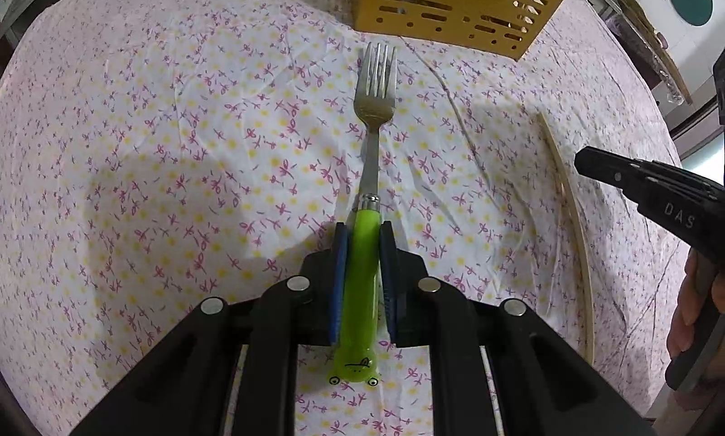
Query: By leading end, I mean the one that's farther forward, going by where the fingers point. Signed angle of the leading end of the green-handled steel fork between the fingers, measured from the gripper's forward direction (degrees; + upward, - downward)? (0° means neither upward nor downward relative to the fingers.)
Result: 43
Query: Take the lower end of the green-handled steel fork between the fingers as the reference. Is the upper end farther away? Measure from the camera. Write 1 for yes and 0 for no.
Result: 1
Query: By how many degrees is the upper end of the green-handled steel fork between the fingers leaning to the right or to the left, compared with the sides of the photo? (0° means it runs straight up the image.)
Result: To the right by 4°.
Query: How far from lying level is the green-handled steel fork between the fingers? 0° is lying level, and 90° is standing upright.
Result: 7°.
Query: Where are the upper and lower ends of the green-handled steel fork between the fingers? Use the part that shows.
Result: (379, 44) and (352, 386)
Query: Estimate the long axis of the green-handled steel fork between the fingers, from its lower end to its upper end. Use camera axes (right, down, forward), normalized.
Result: x=0.08, y=-0.93, z=0.35
